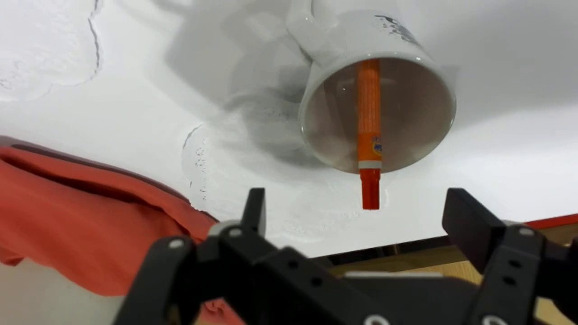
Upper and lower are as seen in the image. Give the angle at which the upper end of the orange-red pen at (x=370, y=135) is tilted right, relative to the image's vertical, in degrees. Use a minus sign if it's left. -1
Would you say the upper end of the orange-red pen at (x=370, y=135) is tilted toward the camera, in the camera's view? No.
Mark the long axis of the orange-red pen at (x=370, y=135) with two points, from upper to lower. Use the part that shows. (x=368, y=59) and (x=371, y=209)
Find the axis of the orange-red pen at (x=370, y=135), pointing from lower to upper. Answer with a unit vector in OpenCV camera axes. (-0.01, -1.00, 0.08)
